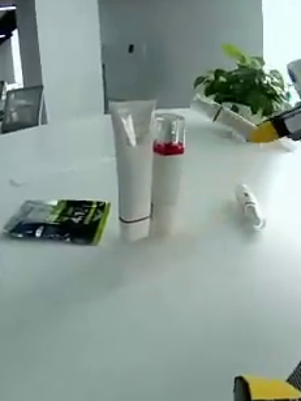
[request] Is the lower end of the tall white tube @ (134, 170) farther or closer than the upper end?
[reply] Farther.
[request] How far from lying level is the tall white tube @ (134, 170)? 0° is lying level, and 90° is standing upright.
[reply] 89 degrees.
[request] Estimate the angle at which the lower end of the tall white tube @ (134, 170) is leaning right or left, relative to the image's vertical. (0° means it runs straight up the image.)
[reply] 0 degrees.
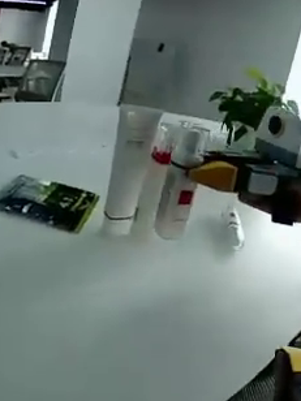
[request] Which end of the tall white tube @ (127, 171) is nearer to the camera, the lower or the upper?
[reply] Upper.
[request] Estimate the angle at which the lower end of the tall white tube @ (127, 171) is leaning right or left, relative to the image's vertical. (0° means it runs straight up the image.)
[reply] Left by 12 degrees.
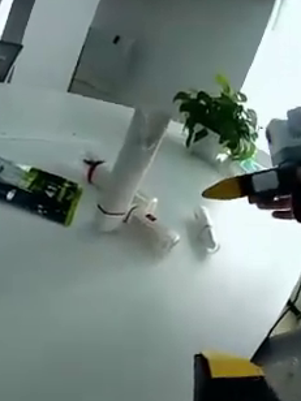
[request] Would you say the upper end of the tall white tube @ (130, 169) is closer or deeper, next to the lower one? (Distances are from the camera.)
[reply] Closer.
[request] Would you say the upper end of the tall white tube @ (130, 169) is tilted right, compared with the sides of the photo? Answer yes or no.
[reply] Yes.
